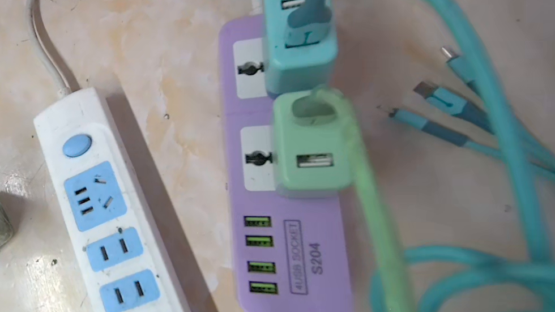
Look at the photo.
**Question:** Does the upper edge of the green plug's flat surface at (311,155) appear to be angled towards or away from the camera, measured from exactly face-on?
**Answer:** Away from the camera.

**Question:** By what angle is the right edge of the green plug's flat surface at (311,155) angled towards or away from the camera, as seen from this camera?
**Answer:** 5° away from the camera.

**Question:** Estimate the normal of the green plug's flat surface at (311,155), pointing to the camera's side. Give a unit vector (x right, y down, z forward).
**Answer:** x=0.03, y=-0.15, z=-0.99

